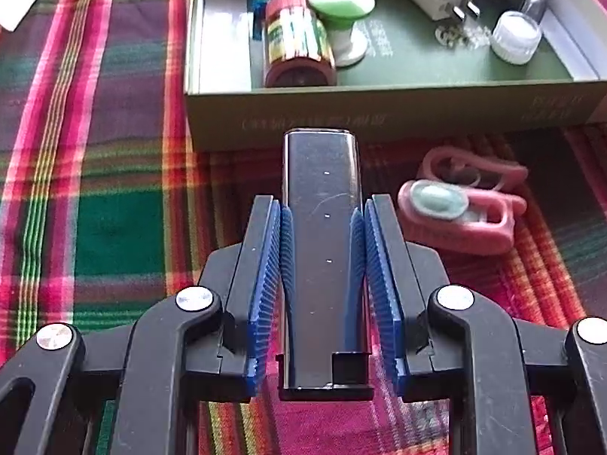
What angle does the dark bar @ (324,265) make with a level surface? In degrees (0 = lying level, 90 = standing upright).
5°.
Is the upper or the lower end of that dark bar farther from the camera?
The upper end.
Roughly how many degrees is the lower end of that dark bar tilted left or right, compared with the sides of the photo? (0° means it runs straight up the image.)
Right by 2°.
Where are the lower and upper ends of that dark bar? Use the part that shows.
(329,400) and (319,128)
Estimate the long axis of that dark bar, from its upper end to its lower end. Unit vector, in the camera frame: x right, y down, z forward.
x=0.01, y=0.93, z=-0.36
